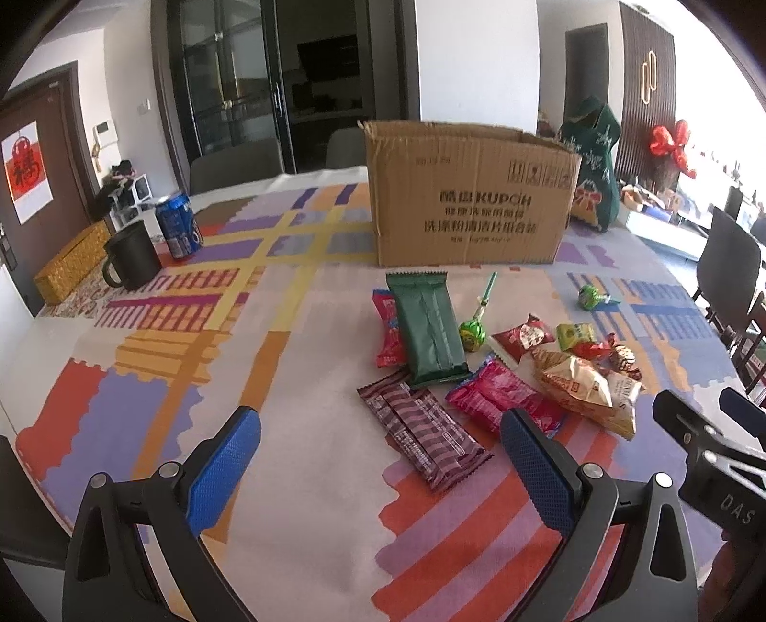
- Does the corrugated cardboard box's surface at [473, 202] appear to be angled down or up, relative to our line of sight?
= Down
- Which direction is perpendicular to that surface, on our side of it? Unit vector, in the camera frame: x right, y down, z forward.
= (0.04, 0.70, -0.72)
